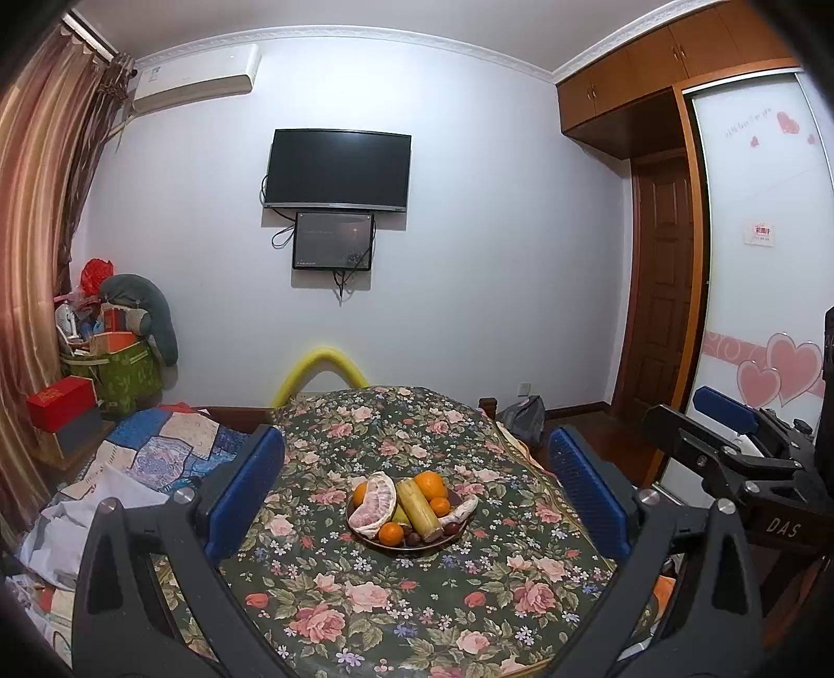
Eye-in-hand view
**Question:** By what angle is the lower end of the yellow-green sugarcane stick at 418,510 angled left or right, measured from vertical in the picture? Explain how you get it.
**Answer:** Ends: lower 435,540; upper 401,480
Result: 29 deg right.

